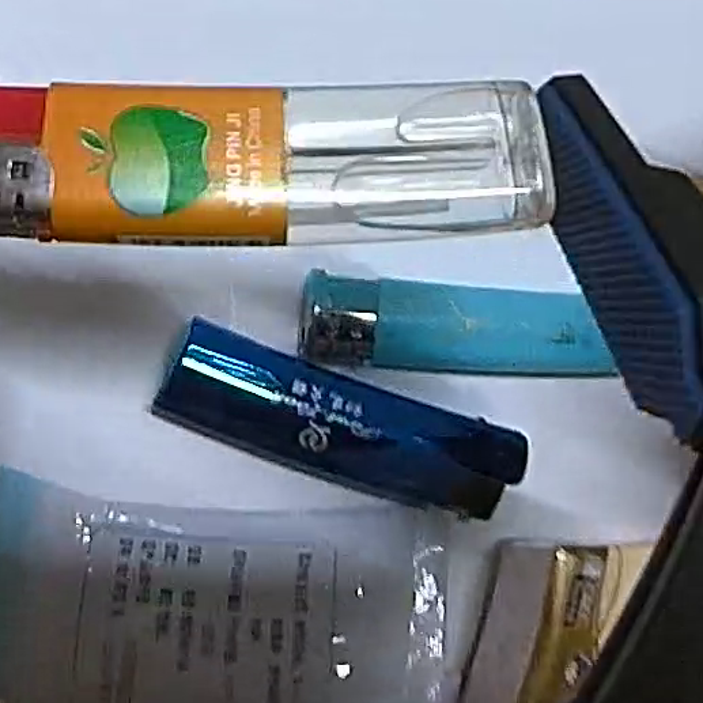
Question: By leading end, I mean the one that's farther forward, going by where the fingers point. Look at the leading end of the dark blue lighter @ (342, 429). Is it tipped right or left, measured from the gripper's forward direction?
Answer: left

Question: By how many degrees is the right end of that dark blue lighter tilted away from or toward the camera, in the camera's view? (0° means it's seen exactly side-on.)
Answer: 14 deg away from the camera

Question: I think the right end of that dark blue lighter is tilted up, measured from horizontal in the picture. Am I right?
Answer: no

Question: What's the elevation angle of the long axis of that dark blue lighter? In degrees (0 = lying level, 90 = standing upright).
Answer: 2 deg

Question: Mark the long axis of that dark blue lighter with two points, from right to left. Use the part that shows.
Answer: (519, 486) and (169, 356)

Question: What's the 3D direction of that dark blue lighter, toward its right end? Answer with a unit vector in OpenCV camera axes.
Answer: [0.90, 0.39, 0.21]

